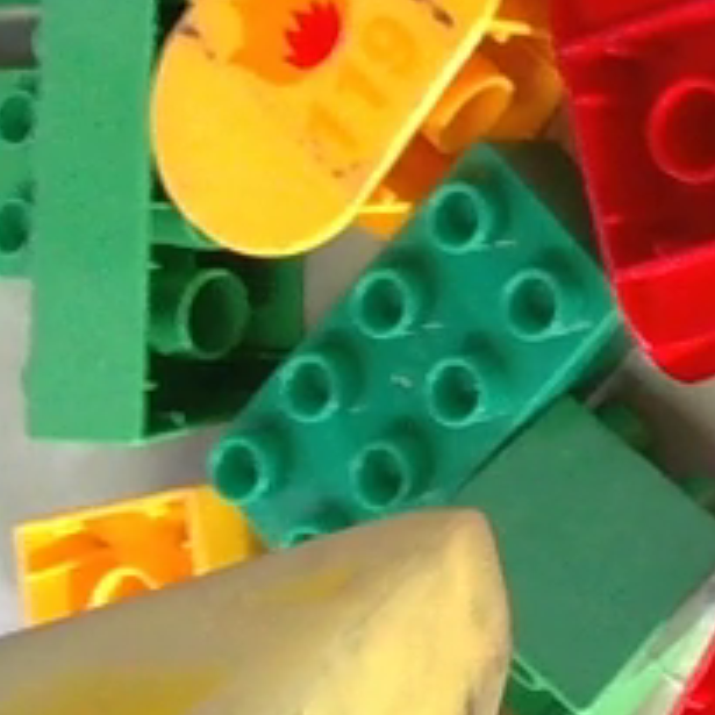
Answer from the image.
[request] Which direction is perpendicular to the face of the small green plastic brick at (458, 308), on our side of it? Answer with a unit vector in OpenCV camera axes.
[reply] [-0.60, 0.12, -0.79]
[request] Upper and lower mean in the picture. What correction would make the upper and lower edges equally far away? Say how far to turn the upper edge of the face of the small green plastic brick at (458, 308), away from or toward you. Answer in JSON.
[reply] {"turn": "away", "degrees": 7}
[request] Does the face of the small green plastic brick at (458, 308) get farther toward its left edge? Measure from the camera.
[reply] Yep.
